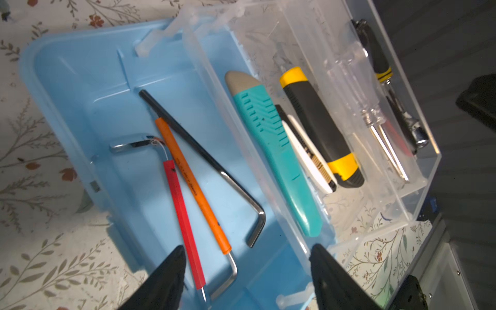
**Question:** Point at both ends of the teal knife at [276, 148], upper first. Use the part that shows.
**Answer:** [237, 65] and [317, 236]

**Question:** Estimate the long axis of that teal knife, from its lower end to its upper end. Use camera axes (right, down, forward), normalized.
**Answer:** [-0.46, -0.88, -0.10]

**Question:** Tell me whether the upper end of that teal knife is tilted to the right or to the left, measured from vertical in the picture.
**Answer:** left

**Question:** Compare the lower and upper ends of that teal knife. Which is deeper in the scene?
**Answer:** lower

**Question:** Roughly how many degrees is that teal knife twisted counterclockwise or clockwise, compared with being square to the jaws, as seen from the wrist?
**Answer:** CCW by 29 deg

